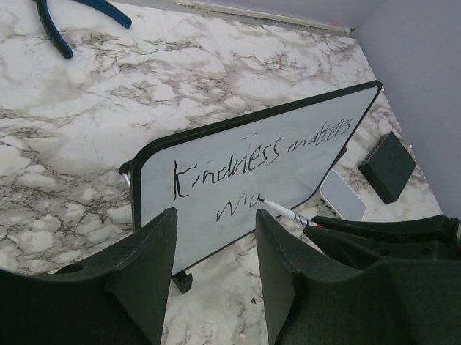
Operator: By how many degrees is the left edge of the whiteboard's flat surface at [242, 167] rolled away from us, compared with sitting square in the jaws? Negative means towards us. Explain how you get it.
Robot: Normal (right, down, forward): (0.59, 0.65, -0.47)
Line between the fingertips: (1.00, 0.00, 0.01)
Result: -36
